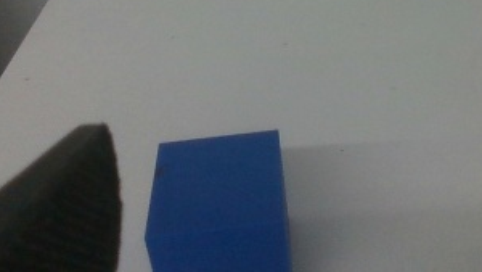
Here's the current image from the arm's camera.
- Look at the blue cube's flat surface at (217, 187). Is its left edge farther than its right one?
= yes
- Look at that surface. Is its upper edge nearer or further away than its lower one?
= further away
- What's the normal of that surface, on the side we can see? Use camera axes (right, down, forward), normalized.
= [-0.11, -0.75, -0.65]
